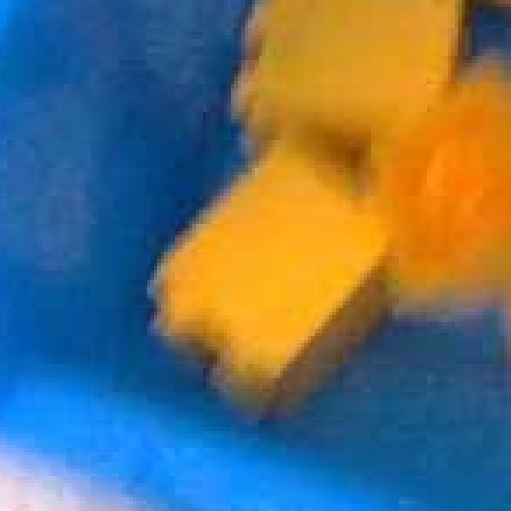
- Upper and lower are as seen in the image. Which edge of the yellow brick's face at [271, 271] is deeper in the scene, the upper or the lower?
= the upper edge
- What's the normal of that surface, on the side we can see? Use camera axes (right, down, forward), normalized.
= x=-0.12, y=-0.35, z=-0.93
